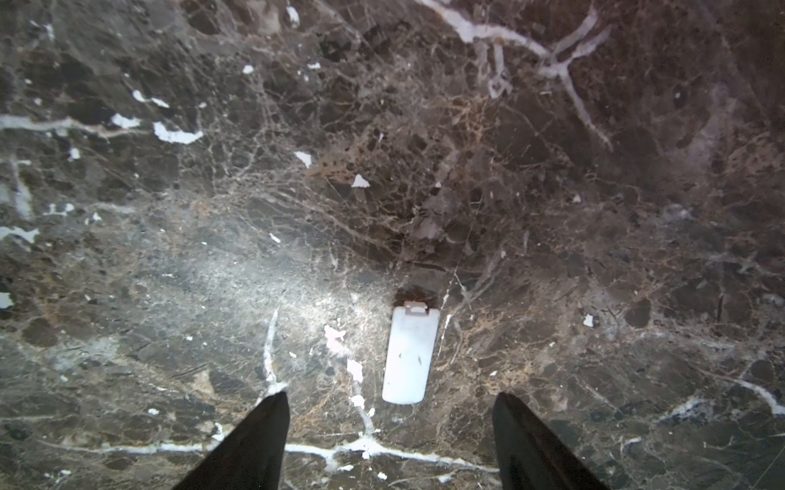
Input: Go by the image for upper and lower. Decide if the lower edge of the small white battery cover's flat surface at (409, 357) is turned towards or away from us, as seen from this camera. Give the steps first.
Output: Normal (right, down, forward): (0.07, 0.33, -0.94)
Result: away
